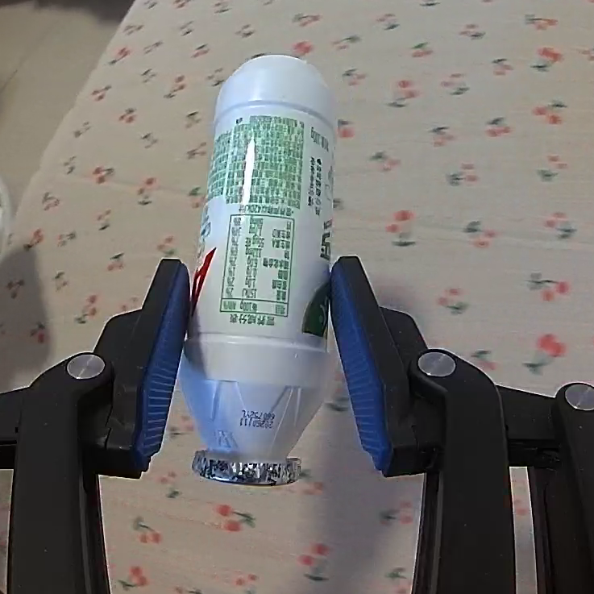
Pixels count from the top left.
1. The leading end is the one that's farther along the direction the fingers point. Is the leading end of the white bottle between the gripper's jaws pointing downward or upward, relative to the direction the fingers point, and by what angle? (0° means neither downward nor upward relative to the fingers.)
upward by 47°
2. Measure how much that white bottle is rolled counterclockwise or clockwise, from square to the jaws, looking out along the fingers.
clockwise by 6°
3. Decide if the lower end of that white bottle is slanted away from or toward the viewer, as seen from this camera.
toward the viewer
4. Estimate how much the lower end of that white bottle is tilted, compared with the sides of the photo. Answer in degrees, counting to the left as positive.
5
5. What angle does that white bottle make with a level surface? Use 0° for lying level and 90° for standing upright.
4°
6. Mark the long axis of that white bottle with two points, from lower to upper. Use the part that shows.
column 242, row 483 and column 278, row 55
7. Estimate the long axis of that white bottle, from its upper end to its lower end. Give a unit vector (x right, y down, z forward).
x=-0.06, y=0.98, z=-0.19
